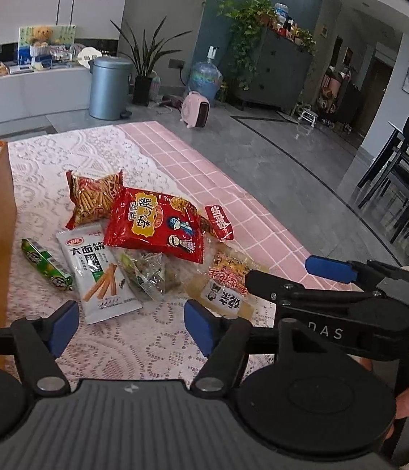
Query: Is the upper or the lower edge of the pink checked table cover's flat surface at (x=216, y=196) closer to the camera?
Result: the lower edge
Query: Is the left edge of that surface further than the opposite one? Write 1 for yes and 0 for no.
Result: 0
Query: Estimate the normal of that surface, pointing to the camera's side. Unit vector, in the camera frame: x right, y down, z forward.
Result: [0.34, -0.68, -0.65]
